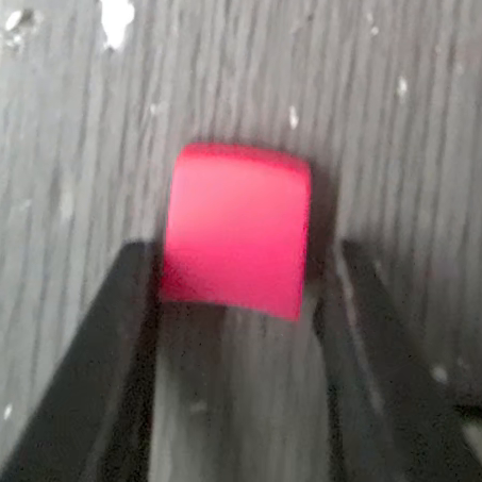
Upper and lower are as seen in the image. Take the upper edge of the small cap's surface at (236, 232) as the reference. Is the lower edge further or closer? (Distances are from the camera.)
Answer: Further.
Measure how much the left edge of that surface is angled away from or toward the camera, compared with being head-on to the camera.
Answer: Away by 7 deg.
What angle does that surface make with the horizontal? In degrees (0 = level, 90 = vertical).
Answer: 1 deg.
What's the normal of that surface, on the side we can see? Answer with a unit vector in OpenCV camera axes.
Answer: x=-0.11, y=0.39, z=-0.91
